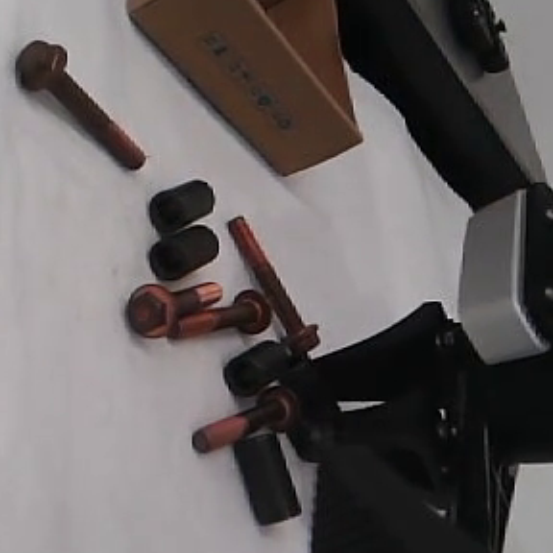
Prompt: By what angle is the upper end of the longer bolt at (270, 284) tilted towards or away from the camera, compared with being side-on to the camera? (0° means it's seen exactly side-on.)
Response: 6° towards

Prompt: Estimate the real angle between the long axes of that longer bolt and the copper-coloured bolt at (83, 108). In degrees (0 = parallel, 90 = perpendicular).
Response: 51°

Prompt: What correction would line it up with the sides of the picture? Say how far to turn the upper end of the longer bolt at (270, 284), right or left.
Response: turn it 30° right

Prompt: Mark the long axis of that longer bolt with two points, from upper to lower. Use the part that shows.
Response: (232, 219) and (309, 351)

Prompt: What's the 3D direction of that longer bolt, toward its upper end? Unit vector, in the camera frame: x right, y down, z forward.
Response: [-0.49, -0.86, -0.10]

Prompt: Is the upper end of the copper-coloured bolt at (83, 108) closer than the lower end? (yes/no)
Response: yes

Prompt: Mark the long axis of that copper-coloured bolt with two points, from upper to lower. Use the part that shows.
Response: (24, 48) and (140, 166)

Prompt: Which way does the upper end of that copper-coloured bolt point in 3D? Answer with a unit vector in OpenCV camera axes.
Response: [-0.38, -0.41, -0.83]

